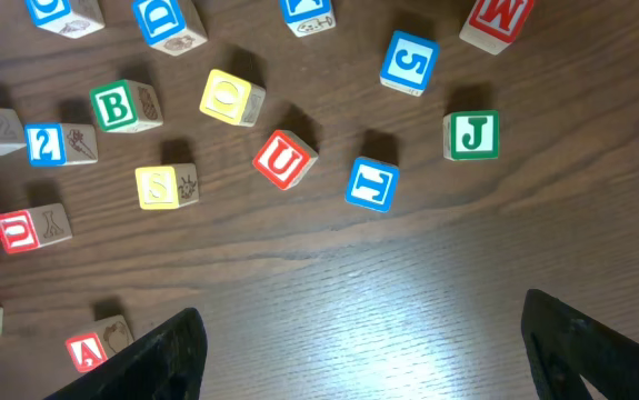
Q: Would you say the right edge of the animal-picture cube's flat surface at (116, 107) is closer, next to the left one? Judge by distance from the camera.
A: Yes
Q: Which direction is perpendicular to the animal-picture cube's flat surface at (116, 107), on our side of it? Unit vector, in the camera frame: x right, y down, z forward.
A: [-0.19, 0.16, -0.97]
